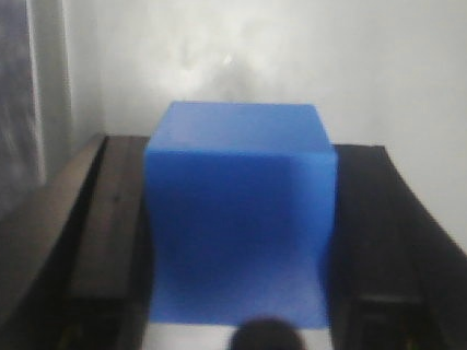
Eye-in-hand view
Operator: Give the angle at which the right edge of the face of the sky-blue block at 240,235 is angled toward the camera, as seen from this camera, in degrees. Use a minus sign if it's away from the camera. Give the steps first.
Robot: Normal (right, down, forward): x=-0.09, y=0.51, z=-0.85
Result: 6
